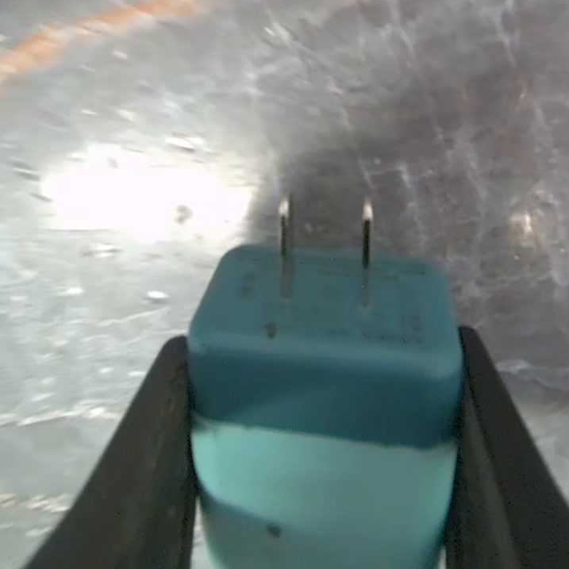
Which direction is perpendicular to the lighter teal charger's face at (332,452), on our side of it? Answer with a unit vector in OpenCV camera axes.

[-0.12, 0.46, -0.88]

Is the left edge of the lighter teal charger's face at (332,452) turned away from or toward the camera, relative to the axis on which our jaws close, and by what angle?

4° away from the camera

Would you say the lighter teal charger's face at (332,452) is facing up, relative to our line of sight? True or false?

false

